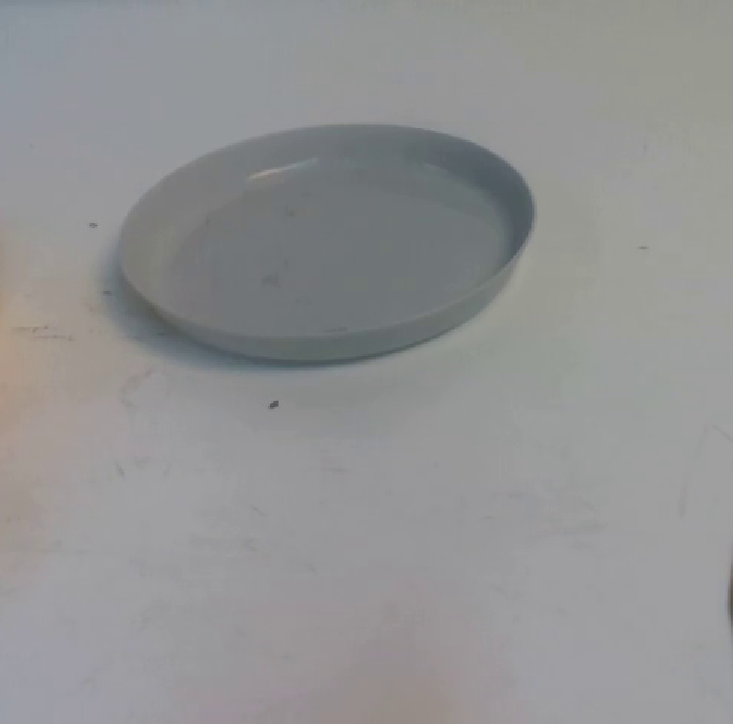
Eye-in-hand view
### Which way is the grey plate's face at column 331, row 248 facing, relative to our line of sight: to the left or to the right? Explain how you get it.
Normal (right, down, forward): [-0.09, -0.76, -0.65]
Result: To the left.

